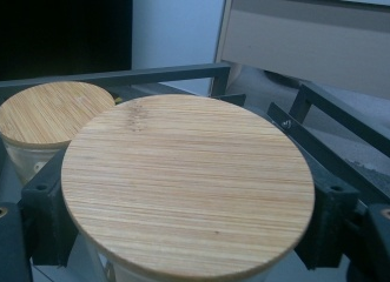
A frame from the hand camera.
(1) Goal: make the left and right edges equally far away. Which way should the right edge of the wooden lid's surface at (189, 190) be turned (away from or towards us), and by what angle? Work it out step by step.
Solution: Normal (right, down, forward): [0.12, -0.74, -0.66]
Result: turn it towards us by 8°
